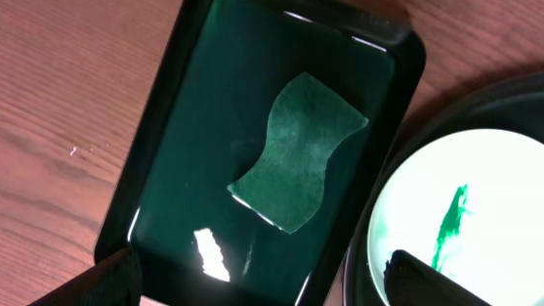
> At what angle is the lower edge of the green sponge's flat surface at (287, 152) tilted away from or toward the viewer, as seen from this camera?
Away from the viewer by 6°
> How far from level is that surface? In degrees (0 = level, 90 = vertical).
5°
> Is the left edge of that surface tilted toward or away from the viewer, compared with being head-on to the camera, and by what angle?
Away from the viewer by 1°
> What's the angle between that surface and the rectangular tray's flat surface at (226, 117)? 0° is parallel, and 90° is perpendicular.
5°
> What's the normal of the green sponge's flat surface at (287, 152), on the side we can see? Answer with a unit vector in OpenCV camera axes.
[-0.06, 0.10, -0.99]
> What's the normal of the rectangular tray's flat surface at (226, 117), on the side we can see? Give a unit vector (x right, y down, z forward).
[0.01, 0.06, -1.00]
